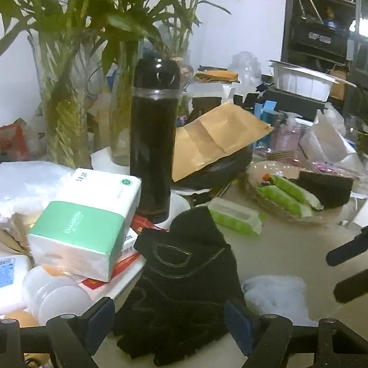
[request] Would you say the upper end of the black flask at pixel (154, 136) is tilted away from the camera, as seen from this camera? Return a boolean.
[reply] false
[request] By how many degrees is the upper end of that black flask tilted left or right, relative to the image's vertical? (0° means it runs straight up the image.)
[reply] 0 degrees
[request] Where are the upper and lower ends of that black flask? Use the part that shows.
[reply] (155, 51) and (154, 223)
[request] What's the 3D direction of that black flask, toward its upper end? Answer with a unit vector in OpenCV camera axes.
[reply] x=0.05, y=-0.90, z=-0.43
